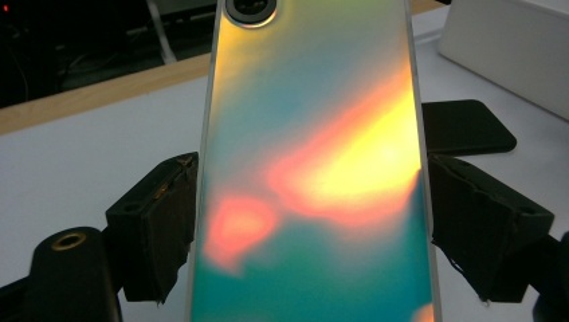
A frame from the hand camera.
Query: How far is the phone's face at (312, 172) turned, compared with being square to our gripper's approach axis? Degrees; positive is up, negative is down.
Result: 27
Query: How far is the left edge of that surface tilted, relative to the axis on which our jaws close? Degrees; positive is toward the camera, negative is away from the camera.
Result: 0
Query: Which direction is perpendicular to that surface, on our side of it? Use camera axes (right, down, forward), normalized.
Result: x=-0.01, y=-0.17, z=-0.99
